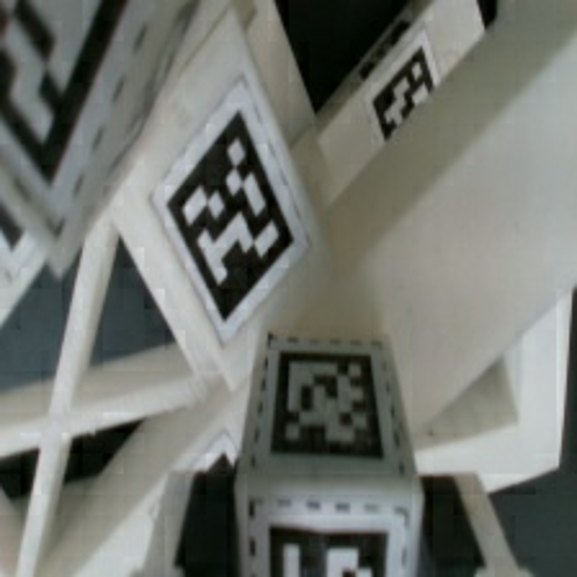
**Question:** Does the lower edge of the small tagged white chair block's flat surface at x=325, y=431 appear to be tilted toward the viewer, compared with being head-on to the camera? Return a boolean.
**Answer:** True

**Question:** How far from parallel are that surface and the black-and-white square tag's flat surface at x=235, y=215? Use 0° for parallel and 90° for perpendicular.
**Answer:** 85 deg.

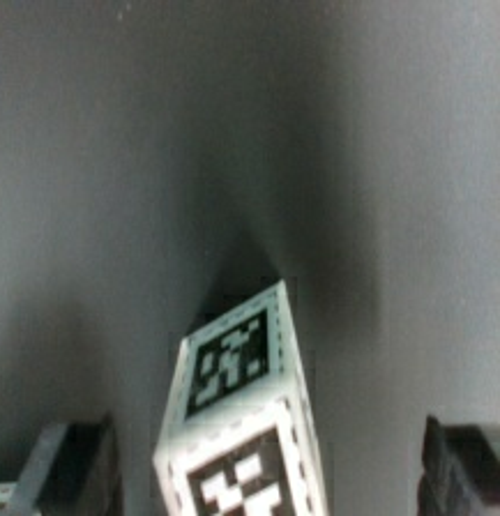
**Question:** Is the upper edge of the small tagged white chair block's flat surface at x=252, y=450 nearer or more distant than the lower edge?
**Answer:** Nearer.

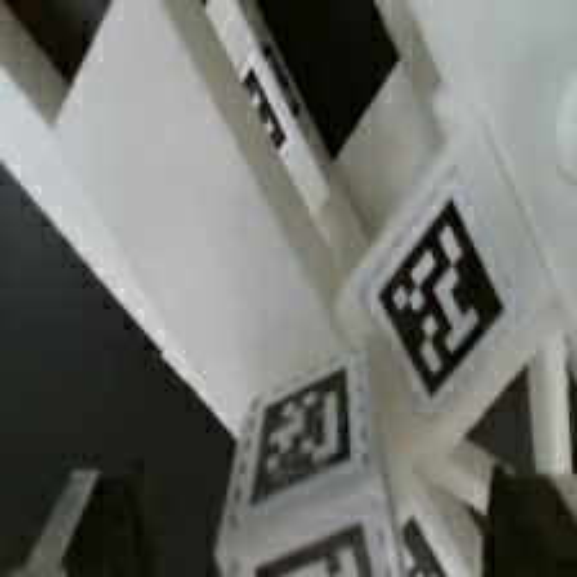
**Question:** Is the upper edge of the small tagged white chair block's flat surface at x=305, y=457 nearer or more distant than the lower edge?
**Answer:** More distant.

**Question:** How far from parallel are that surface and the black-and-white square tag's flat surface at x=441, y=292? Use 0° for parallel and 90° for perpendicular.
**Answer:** 89 deg.

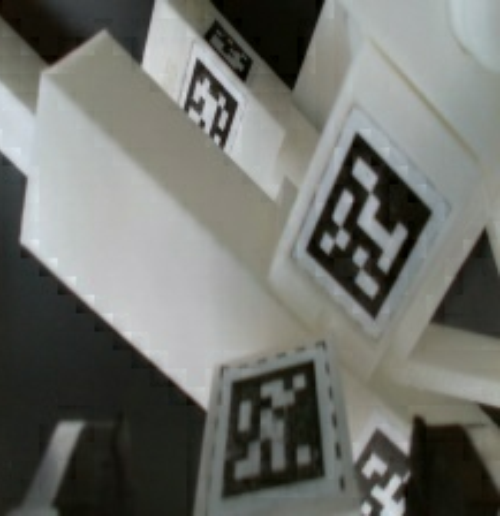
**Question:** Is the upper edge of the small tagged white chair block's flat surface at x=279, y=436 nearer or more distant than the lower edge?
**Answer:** More distant.

